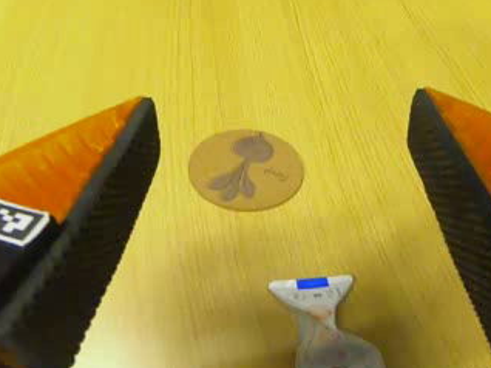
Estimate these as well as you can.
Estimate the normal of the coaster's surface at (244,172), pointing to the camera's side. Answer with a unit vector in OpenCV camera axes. (0.03, -0.44, -0.90)
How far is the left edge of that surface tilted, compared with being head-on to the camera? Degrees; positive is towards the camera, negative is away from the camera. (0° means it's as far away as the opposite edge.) 2
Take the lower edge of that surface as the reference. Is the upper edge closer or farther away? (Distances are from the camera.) Farther away
